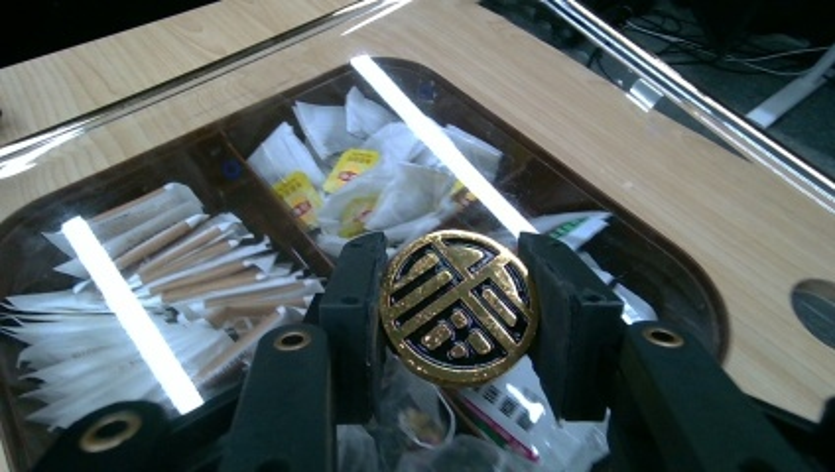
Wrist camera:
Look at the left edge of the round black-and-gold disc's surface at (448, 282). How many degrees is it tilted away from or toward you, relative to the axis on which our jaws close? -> away from me by 2°
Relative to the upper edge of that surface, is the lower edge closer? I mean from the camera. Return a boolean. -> true
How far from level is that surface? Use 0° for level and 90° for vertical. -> 8°
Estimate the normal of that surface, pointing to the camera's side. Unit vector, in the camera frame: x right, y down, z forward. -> [-0.02, -0.46, -0.89]
